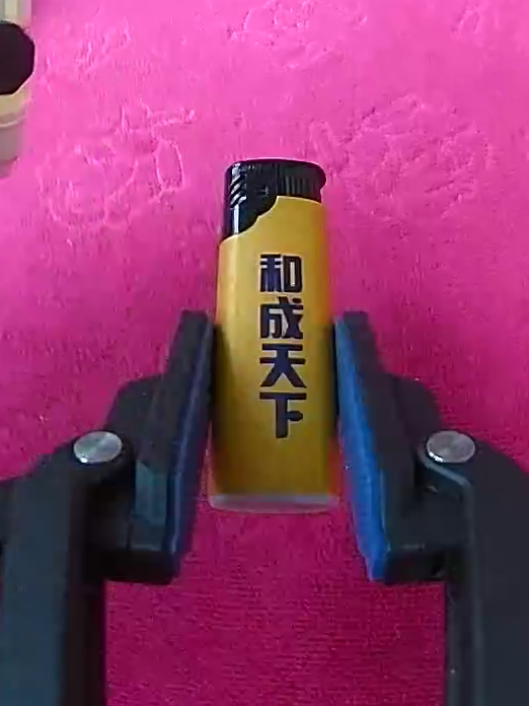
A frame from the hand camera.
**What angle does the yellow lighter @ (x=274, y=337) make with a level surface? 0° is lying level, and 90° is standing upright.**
1°

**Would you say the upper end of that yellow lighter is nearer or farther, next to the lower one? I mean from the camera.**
farther

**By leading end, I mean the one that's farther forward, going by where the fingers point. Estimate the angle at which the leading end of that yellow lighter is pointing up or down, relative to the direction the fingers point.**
30° up

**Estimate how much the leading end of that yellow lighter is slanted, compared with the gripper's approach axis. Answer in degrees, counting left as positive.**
0

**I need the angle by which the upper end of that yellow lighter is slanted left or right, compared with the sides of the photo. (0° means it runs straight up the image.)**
0°

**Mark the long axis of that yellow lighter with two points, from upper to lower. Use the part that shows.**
(x=273, y=160) and (x=275, y=511)

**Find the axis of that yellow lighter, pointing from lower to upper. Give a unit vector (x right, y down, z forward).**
(0.01, -0.88, 0.47)

